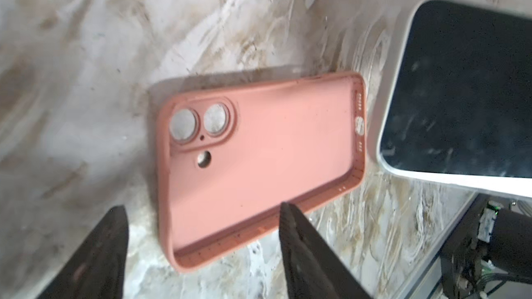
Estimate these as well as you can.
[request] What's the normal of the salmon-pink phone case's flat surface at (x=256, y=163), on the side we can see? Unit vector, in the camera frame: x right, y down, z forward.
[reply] (0.66, 0.26, -0.71)
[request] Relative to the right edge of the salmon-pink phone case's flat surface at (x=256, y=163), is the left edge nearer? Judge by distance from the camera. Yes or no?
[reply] yes
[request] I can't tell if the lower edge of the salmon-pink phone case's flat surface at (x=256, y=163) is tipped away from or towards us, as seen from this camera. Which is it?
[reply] away
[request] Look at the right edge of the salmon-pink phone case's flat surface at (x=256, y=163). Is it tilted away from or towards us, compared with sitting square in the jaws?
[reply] away
